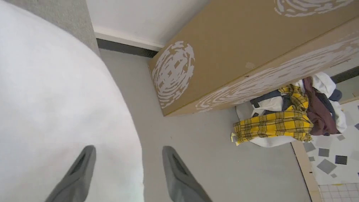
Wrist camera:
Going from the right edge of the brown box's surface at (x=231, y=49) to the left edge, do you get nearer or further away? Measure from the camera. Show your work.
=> Normal (right, down, forward): [-0.67, 0.07, -0.74]
Result: further away
